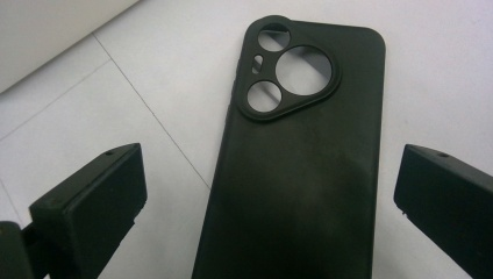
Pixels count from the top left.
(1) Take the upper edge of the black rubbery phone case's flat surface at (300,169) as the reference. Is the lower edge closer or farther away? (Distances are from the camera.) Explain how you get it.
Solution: Normal (right, down, forward): (-0.05, -0.26, -0.97)
Result: closer
